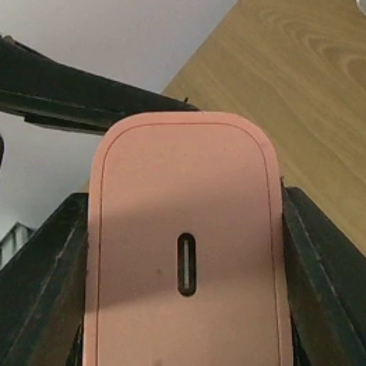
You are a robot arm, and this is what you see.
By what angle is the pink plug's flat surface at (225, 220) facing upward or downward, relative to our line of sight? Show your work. Normal (right, down, forward): x=0.01, y=-0.09, z=-1.00
Result: Up by 2°
